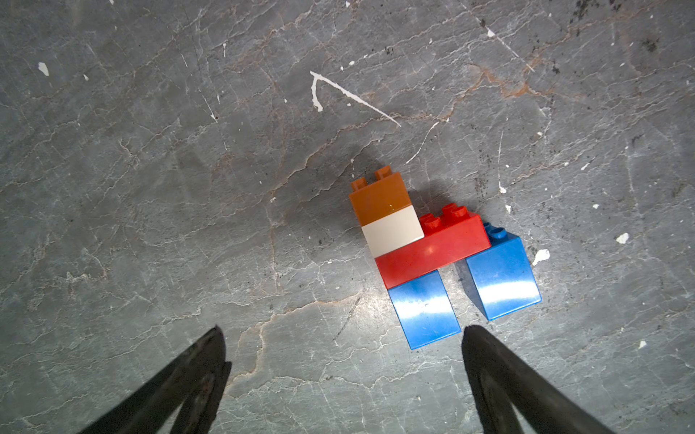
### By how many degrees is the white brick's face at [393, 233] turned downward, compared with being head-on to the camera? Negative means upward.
12

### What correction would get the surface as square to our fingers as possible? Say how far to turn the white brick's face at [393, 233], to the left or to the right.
turn it 5° to the right

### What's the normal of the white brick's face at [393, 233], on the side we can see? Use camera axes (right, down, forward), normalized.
[-0.08, 0.15, -0.99]

